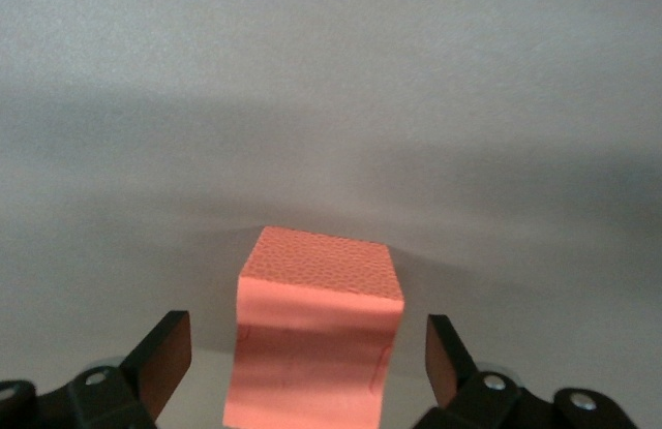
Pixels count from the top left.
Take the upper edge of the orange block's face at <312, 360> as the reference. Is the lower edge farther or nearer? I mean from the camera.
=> Farther.
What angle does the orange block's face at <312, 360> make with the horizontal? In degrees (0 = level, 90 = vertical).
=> 1 deg.
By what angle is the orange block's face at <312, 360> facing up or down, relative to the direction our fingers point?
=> Down by 6 deg.
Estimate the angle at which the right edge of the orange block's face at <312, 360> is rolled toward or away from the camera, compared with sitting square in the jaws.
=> Toward by 1 deg.
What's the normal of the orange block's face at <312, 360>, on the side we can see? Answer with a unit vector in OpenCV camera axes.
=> x=-0.03, y=0.26, z=-0.97
